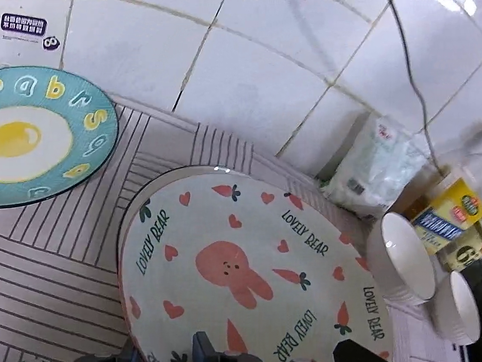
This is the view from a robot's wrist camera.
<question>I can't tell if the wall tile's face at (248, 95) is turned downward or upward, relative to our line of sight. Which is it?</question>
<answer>Downward</answer>
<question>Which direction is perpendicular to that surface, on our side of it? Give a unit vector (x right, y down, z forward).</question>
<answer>(0.02, 0.66, -0.75)</answer>
